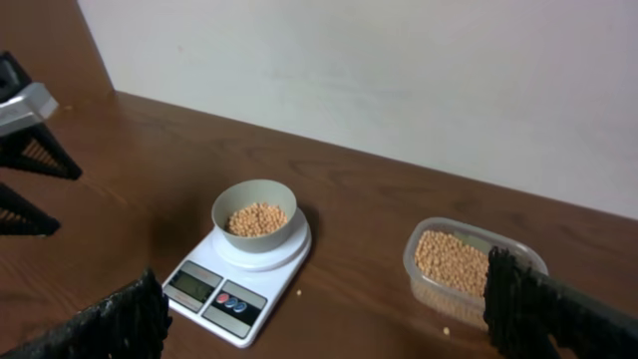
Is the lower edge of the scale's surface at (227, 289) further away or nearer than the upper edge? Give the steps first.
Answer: Normal (right, down, forward): x=-0.07, y=-0.71, z=-0.70
Result: nearer
